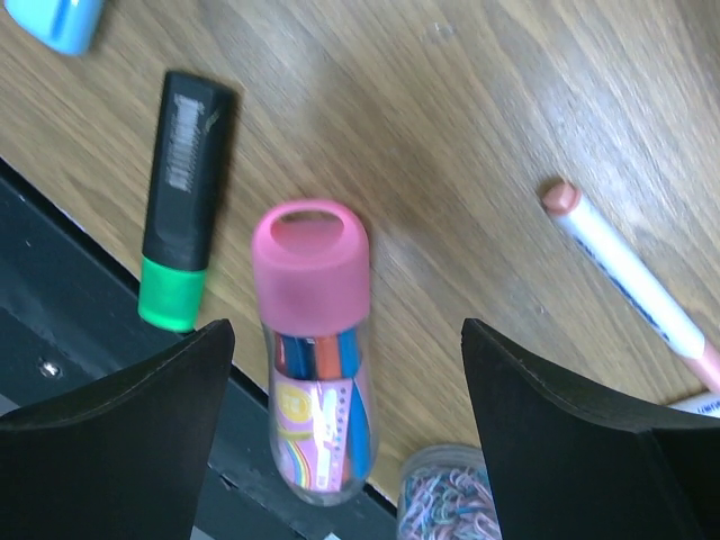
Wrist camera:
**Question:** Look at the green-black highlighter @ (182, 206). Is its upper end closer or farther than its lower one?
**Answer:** Closer

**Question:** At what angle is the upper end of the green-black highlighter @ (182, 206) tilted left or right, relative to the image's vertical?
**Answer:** 8 degrees right

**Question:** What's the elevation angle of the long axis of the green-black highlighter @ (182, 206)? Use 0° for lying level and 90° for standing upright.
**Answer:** 3 degrees

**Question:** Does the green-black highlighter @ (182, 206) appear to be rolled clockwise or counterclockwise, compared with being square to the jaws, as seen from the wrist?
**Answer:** Clockwise

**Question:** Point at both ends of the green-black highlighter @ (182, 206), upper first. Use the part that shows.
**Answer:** (200, 77) and (166, 330)

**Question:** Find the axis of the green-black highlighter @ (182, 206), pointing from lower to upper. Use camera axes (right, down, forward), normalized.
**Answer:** [0.30, -0.84, -0.45]

